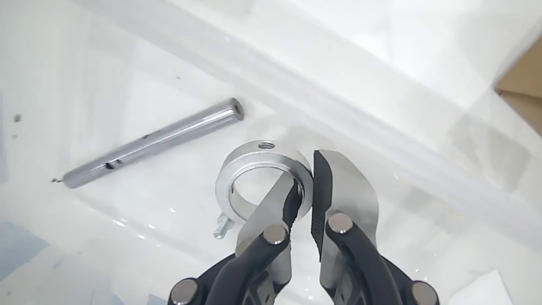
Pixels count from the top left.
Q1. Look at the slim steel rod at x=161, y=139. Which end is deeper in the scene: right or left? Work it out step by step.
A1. Ends: right x=241, y=105; left x=57, y=187
Axis, left to right (right, down, forward): (0.88, -0.32, -0.36)
Result: left

